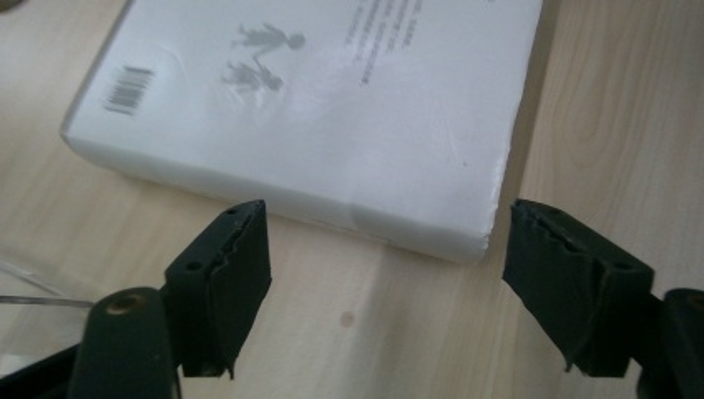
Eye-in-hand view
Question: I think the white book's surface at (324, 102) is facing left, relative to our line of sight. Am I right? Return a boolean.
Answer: True

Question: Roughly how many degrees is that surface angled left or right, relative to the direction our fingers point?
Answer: Left by 11 deg

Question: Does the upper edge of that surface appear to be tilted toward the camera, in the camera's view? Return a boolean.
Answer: False

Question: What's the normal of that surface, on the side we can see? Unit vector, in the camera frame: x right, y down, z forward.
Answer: [-0.16, -0.24, -0.96]

